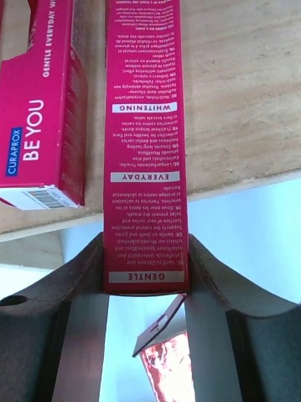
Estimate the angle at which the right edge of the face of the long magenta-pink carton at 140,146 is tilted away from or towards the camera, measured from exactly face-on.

2° towards the camera

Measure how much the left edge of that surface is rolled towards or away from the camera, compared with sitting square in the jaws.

0°

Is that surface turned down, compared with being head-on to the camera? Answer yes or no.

no

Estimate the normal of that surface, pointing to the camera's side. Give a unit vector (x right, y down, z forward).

(-0.01, -0.23, -0.97)

